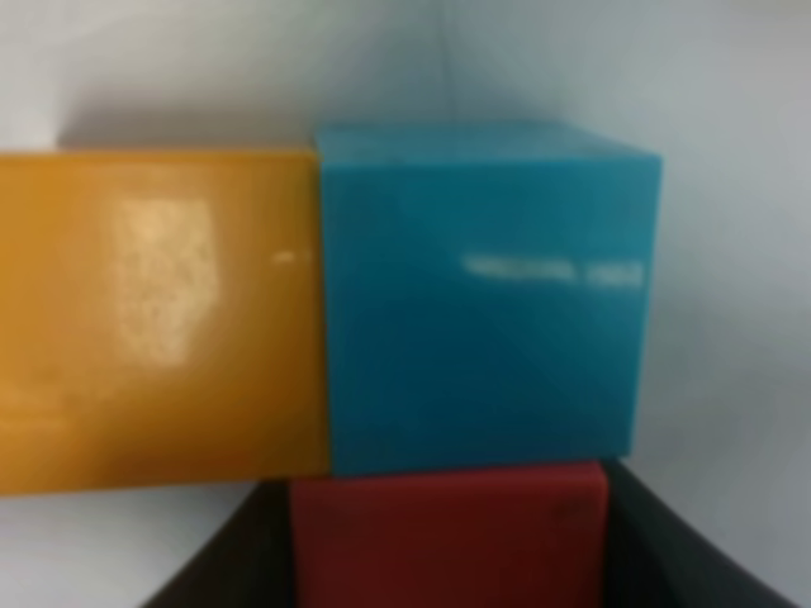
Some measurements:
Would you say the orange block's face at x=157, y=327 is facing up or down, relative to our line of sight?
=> down
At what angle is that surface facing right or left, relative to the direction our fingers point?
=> right by 5 degrees
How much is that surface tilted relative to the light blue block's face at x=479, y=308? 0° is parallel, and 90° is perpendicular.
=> 2 degrees
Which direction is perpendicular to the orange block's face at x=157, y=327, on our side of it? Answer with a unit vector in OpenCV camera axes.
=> [0.11, 0.25, -0.96]
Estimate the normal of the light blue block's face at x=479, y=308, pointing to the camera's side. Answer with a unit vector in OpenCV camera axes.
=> [0.12, 0.29, -0.95]
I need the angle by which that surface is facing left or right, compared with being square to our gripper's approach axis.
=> right by 6 degrees
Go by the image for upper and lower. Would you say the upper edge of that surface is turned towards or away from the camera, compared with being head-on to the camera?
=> towards the camera
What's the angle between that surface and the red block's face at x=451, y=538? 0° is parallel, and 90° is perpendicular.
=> 3 degrees
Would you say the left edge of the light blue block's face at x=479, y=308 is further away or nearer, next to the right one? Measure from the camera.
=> nearer
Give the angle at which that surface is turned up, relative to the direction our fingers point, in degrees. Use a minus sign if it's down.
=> 6
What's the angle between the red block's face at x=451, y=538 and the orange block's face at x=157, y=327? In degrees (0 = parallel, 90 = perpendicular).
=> 5 degrees
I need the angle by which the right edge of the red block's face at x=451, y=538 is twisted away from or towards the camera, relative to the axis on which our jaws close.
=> away from the camera by 3 degrees
